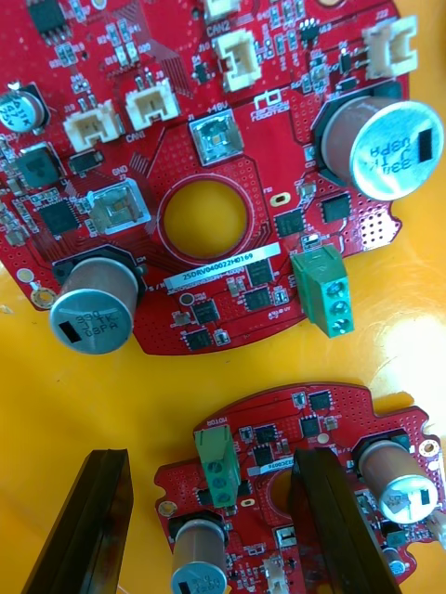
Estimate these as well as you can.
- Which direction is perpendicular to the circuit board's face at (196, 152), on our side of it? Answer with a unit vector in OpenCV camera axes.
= x=0.12, y=0.54, z=-0.83
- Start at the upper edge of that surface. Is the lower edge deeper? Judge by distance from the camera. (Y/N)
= Y
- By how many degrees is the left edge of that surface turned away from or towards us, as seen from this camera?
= 3 degrees towards
